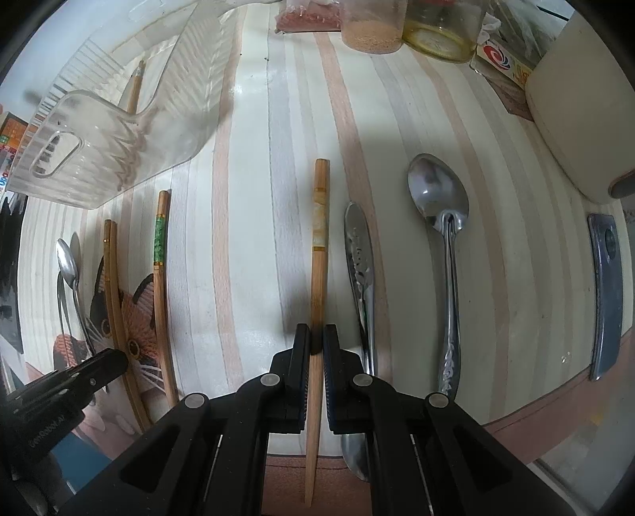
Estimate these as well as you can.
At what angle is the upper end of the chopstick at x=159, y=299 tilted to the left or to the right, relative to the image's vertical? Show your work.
Ends: upper x=164, y=190; lower x=175, y=407
Result: 3° left
